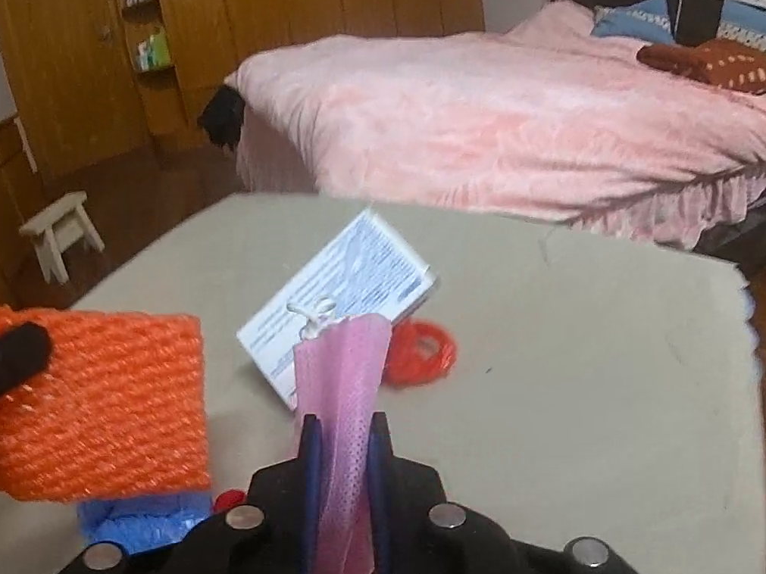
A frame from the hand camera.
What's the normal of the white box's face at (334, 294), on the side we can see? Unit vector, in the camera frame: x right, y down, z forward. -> x=-0.22, y=-0.14, z=-0.96
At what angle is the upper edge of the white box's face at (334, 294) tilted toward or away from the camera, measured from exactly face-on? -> 8 degrees away
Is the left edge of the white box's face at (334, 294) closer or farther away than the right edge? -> farther away
